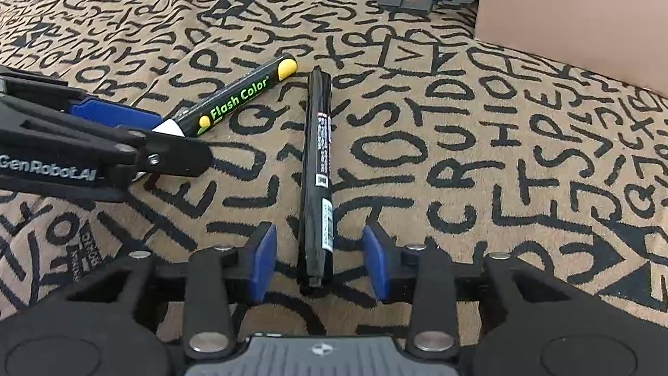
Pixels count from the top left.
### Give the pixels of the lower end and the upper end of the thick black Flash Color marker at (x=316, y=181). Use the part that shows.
(x=313, y=295) and (x=320, y=66)

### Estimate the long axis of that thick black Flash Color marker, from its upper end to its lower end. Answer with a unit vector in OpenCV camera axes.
[0.01, 0.78, -0.63]

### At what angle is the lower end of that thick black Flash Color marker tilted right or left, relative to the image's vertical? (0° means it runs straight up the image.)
left by 2°

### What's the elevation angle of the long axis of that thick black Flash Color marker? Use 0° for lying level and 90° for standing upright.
0°

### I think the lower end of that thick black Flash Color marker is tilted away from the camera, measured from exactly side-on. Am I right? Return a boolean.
false

